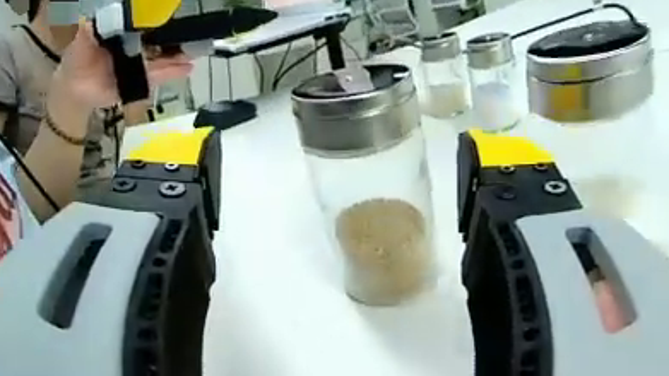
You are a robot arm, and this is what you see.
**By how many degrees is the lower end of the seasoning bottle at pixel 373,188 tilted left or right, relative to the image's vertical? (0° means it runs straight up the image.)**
13 deg right.

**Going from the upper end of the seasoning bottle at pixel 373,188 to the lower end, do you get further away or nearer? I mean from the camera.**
Further away.

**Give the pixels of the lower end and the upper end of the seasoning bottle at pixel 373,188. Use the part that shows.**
400,303 and 346,68

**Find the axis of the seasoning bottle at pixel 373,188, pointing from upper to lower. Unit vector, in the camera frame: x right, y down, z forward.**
[0.21, 0.82, 0.53]

